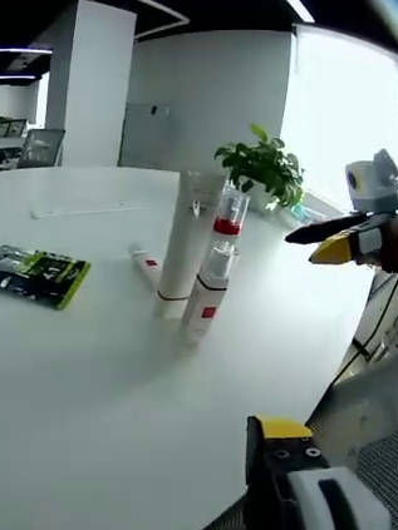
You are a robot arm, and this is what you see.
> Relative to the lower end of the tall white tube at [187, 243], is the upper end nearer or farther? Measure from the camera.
Nearer.
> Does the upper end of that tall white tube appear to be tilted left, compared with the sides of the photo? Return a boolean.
False
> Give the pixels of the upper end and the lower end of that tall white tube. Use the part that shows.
[204, 169] and [165, 317]
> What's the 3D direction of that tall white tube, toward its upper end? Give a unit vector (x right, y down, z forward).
(0.28, -0.87, -0.41)
